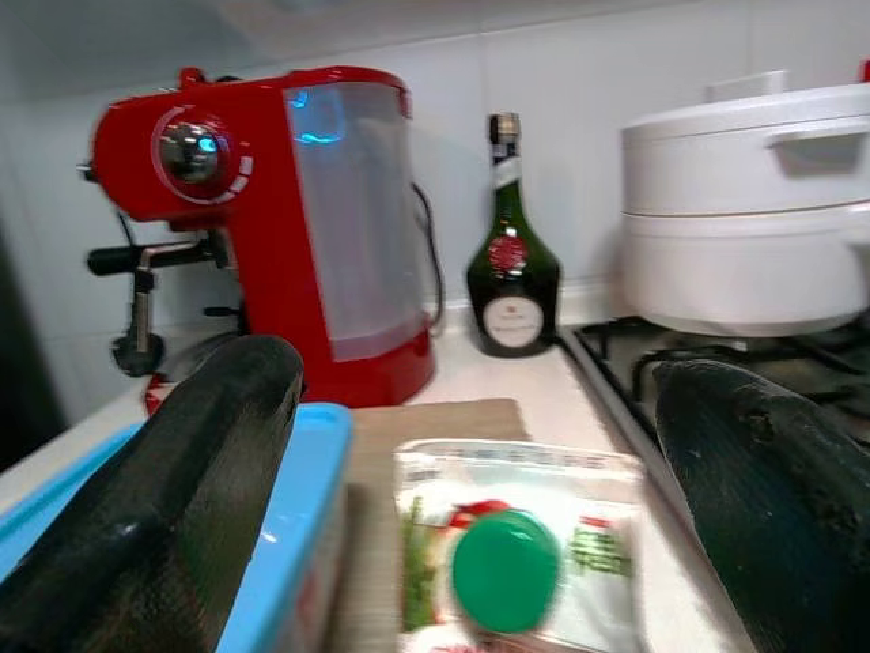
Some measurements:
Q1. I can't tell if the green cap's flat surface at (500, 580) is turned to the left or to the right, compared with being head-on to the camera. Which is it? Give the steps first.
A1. Normal (right, down, forward): x=-0.27, y=-0.10, z=-0.96
Result: To the left.

